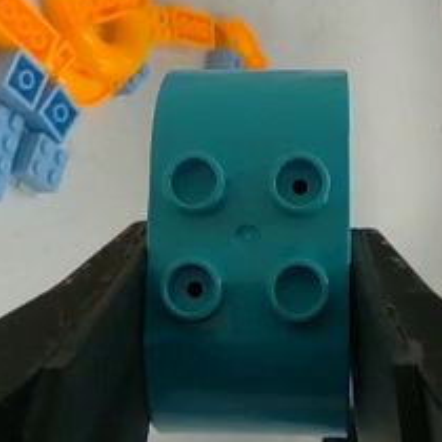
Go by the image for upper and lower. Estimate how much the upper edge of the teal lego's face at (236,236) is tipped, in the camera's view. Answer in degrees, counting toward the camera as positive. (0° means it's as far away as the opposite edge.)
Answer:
-4
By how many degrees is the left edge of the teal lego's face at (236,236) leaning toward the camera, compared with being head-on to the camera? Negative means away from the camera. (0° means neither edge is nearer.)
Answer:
-6
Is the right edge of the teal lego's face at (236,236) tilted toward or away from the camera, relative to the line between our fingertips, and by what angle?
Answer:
toward the camera by 1°
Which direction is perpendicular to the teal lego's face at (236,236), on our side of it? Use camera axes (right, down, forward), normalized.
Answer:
[-0.12, -0.09, -0.99]
